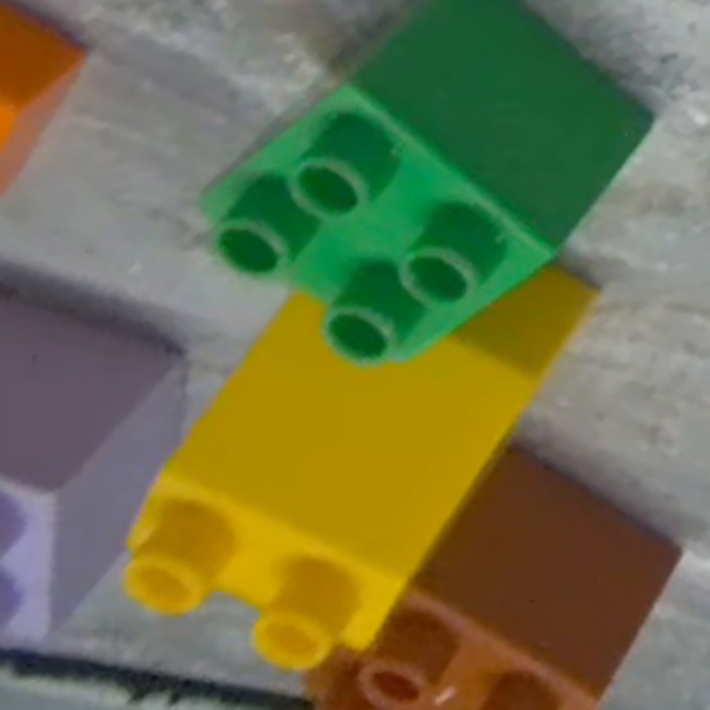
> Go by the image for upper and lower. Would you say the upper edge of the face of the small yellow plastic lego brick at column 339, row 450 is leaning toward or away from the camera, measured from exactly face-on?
Toward.
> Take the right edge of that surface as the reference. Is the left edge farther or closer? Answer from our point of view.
Farther.
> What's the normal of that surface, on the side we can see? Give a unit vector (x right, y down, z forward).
x=-0.20, y=0.20, z=-0.96
